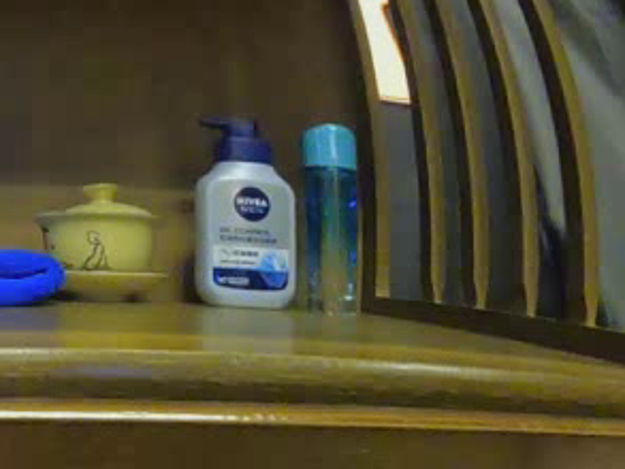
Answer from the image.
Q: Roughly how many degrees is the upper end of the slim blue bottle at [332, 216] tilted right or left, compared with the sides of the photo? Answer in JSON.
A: {"direction": "left", "degrees": 1}
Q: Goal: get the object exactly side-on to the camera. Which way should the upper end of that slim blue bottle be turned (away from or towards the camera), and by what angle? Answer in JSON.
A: {"turn": "towards", "degrees": 2}
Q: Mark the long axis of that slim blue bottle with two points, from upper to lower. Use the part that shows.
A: [327, 122] and [331, 310]
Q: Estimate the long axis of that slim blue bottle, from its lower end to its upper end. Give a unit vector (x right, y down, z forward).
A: [0.04, -1.00, 0.01]
